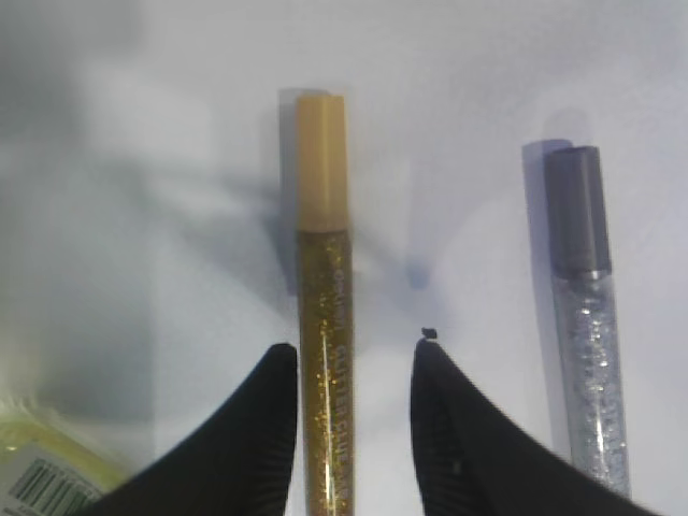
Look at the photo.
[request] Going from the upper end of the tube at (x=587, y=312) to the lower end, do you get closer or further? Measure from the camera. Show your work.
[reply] Ends: lower (x=602, y=493); upper (x=573, y=148)
Axis, upper to lower (right, down, forward): (0.19, 0.94, 0.27)
Result: Further
